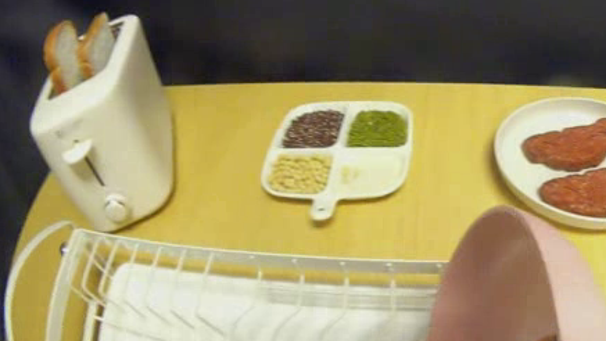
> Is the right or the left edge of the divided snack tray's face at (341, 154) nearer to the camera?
Right
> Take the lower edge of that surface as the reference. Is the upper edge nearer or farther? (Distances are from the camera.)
Farther
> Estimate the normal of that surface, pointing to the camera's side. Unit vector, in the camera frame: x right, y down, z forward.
x=-0.25, y=-0.68, z=-0.69
